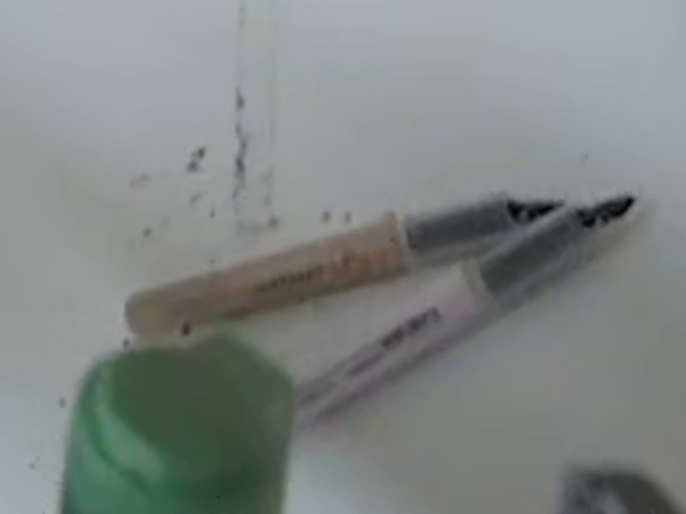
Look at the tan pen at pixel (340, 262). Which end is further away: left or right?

Left.

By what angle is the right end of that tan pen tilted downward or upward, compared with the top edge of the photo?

16 deg up.

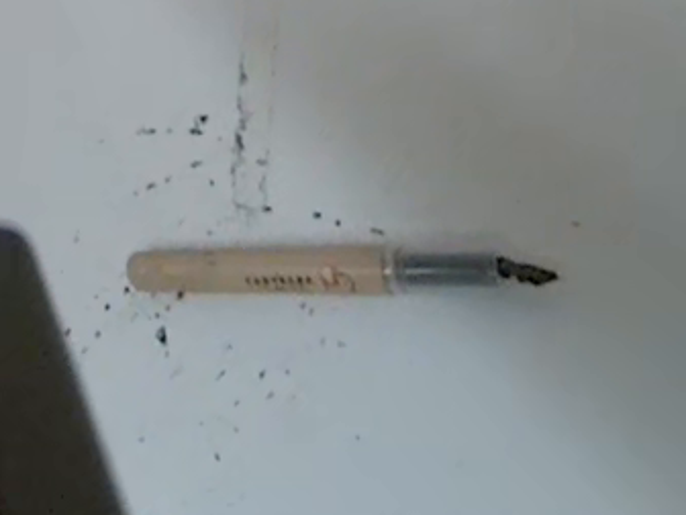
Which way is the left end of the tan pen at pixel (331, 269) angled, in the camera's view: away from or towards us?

Away.

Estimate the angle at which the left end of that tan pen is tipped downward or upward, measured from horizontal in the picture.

1 deg down.

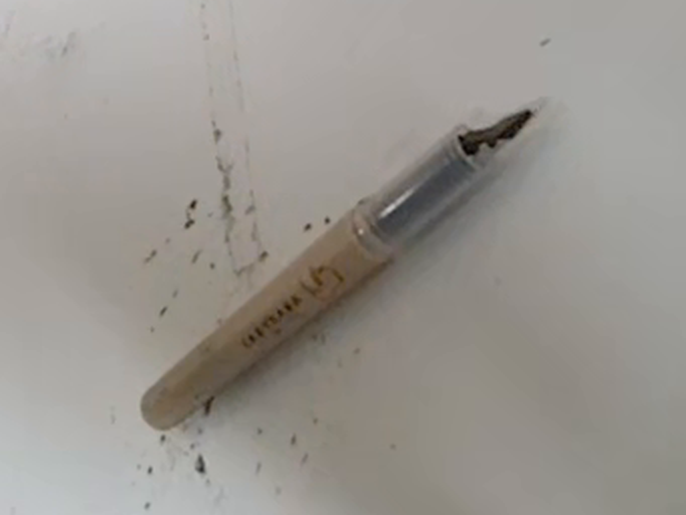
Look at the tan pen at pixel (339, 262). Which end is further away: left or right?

Left.

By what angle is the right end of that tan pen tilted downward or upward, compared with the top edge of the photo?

39 deg up.

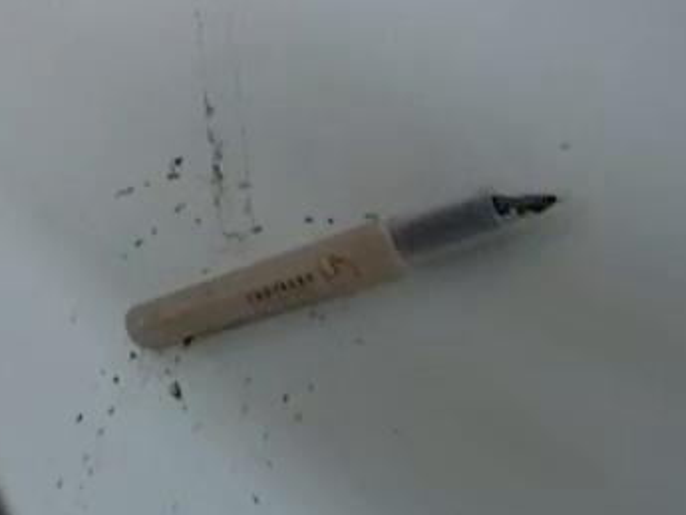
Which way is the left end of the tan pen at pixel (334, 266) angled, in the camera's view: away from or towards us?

Away.

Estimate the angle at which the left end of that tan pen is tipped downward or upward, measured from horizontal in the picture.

18 deg down.

